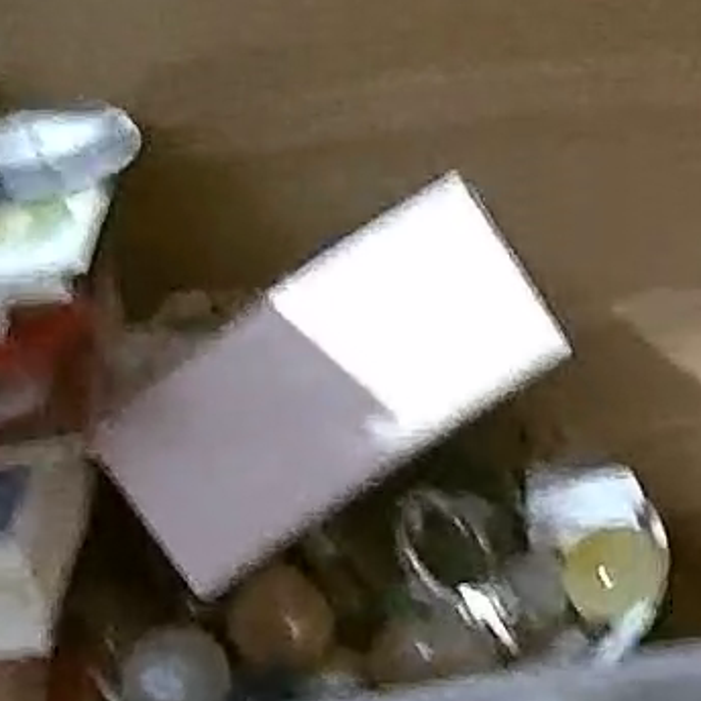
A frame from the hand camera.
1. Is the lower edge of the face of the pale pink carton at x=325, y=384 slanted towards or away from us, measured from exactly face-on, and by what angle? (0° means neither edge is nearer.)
Away by 8°.
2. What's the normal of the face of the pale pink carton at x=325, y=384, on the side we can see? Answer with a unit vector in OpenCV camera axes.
[-0.01, 0.12, -0.99]
